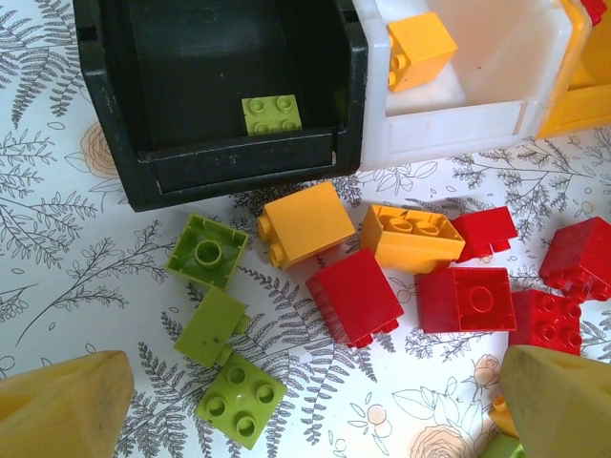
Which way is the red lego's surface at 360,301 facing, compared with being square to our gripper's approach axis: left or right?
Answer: right
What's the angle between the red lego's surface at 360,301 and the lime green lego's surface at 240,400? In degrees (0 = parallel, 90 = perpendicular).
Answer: 1 degree
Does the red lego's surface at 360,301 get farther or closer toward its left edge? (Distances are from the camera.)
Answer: closer
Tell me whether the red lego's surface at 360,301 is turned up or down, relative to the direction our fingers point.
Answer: up
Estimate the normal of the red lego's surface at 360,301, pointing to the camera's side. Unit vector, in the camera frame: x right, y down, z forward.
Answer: [0.14, -0.28, -0.95]
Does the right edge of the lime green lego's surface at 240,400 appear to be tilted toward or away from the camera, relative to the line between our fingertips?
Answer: away
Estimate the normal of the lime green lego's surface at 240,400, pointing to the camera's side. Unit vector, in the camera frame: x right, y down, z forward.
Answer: [0.13, -0.29, -0.95]
